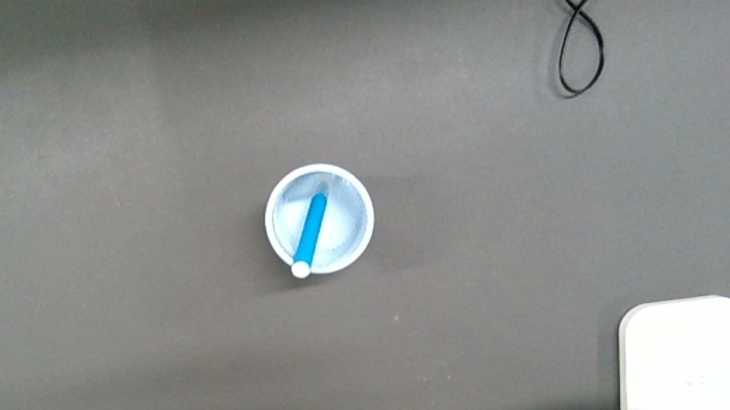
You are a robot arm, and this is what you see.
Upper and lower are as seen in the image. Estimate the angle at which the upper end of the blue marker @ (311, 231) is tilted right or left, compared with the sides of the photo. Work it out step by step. Ends: upper (324, 184); lower (298, 277)
Result: right by 16°
